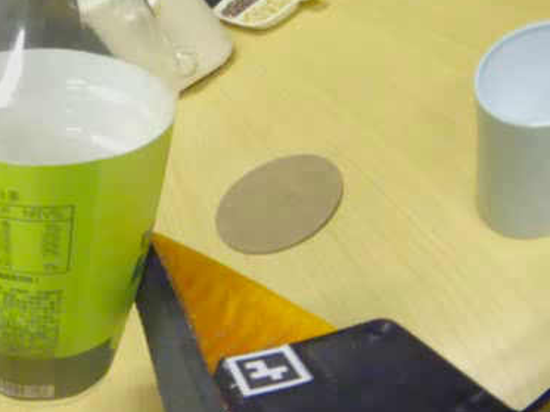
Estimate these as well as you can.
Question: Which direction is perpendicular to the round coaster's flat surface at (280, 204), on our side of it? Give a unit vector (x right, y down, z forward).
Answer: [-0.32, -0.64, -0.70]

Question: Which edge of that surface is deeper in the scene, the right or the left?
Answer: left

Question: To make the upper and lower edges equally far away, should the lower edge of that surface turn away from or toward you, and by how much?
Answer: turn it away from me by 42 degrees

